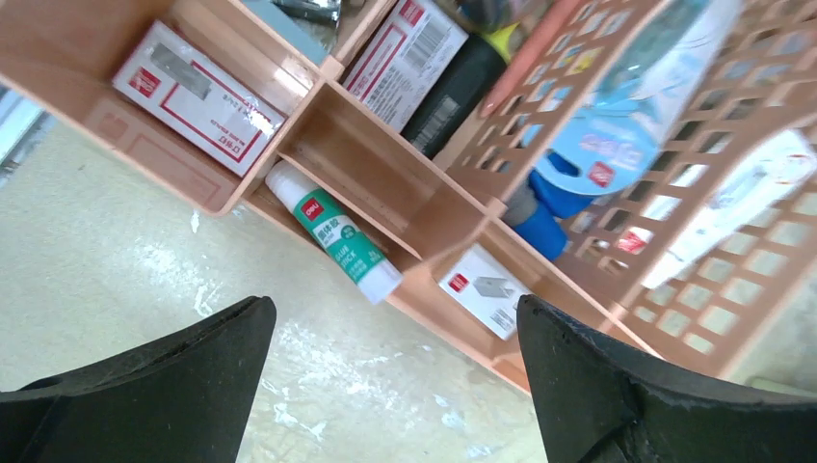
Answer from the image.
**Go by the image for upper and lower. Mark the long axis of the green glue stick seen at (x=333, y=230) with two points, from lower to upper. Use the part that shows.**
(x=389, y=293) and (x=275, y=164)

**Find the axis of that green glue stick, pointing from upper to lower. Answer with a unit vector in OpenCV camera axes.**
(0.67, 0.73, -0.16)

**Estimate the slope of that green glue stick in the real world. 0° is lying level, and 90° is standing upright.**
26°

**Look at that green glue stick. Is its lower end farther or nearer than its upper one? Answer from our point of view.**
nearer

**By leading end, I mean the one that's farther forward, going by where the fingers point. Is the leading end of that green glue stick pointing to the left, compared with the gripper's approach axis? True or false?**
true

